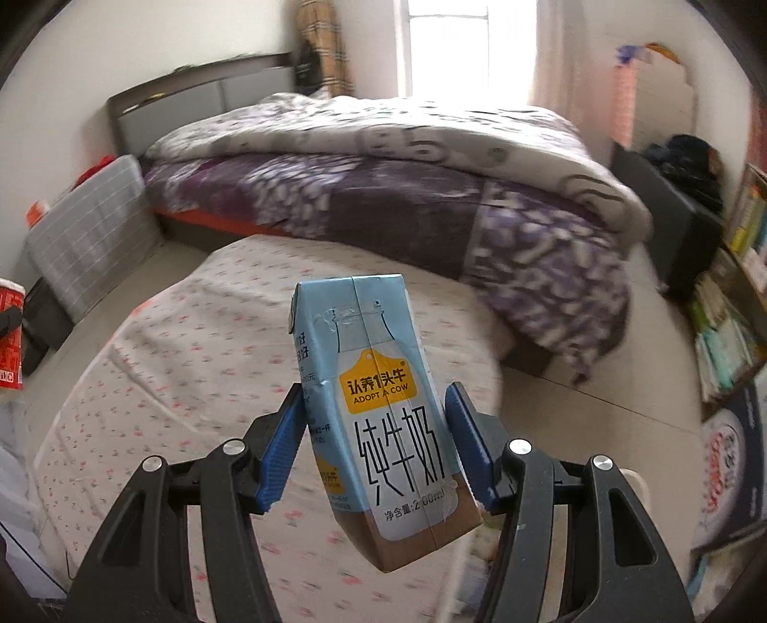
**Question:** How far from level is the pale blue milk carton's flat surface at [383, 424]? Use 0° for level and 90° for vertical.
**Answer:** 26°

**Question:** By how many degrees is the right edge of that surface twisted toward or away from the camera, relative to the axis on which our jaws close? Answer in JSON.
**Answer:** {"direction": "away", "degrees": 17}

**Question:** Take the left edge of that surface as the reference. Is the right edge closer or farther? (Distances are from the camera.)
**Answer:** Farther

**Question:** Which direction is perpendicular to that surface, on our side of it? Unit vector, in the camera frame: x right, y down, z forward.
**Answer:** [0.32, -0.43, -0.84]

